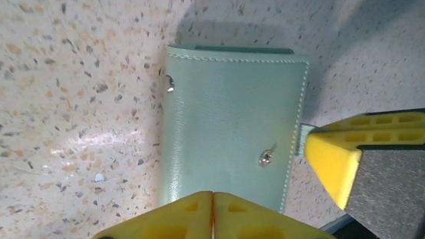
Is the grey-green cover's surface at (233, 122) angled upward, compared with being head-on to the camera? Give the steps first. Normal (right, down, forward): x=0.53, y=0.32, z=-0.78
Result: no
